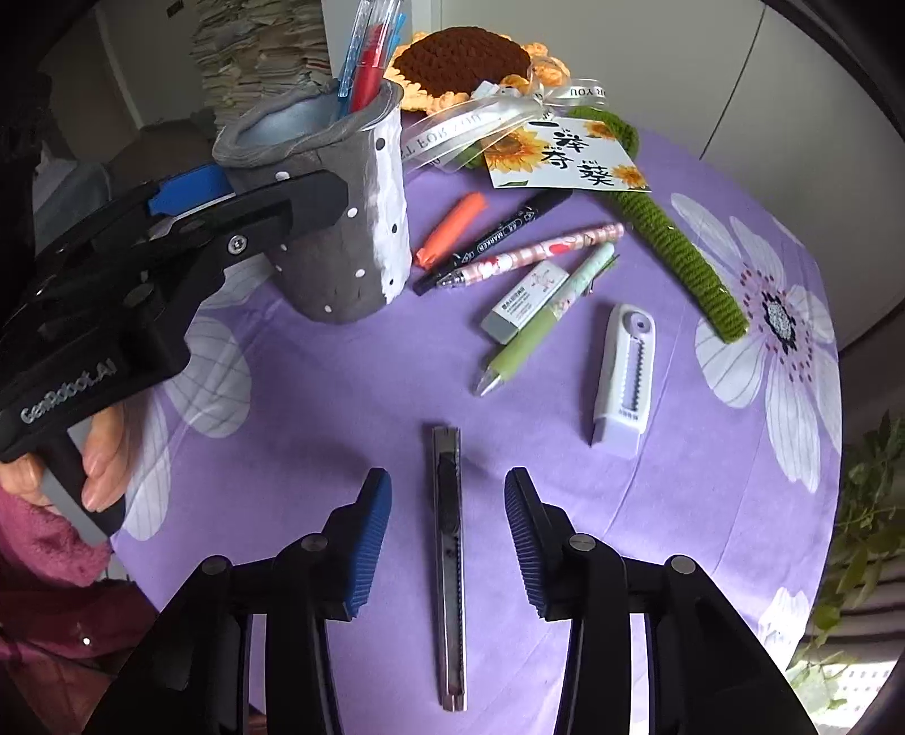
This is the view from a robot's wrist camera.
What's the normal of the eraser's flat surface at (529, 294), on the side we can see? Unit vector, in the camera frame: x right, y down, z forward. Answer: (0.05, -0.45, -0.89)
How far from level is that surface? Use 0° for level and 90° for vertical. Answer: 2°
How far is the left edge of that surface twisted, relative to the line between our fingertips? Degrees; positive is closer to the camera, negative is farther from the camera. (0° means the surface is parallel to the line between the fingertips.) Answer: 2
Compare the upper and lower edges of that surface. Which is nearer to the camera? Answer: Lower
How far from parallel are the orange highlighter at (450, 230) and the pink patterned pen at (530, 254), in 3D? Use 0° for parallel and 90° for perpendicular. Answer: 35°
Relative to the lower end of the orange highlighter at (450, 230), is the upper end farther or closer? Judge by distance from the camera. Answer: Farther
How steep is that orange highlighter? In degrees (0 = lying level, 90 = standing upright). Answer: 2°
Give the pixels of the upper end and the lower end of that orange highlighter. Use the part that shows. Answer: (482, 193) and (419, 268)
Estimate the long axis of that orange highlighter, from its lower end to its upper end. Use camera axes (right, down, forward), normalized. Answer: (0.49, -0.80, 0.35)
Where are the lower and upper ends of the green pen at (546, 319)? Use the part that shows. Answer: (476, 396) and (614, 242)
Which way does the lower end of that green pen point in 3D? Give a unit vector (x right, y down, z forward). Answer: (-0.67, 0.67, -0.33)
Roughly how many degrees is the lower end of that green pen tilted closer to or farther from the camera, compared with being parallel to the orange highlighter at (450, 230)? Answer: 1° closer
